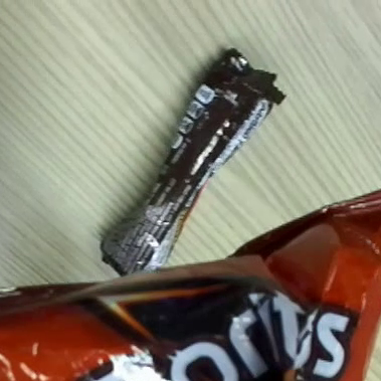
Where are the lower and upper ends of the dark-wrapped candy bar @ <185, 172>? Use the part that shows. <121, 276> and <255, 60>
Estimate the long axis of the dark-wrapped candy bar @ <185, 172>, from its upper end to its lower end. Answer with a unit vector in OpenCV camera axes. x=-0.53, y=0.83, z=0.15
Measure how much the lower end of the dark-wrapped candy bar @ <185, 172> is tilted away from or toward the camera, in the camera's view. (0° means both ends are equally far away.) away by 8°
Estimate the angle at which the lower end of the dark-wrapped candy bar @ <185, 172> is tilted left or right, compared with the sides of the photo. left by 32°
